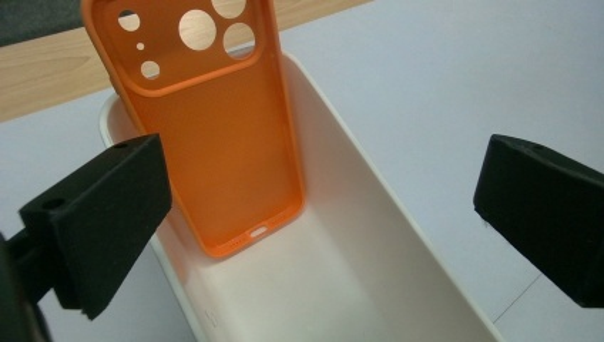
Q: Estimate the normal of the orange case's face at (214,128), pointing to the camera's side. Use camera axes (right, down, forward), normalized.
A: x=0.49, y=0.48, z=-0.73
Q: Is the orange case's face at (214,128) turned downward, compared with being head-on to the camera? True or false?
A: True
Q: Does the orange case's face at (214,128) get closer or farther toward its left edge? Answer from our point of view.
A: Closer
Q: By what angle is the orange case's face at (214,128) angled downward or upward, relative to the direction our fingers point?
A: Downward by 16°
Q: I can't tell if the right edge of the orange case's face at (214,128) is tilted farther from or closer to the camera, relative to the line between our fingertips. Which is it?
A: Farther from the camera
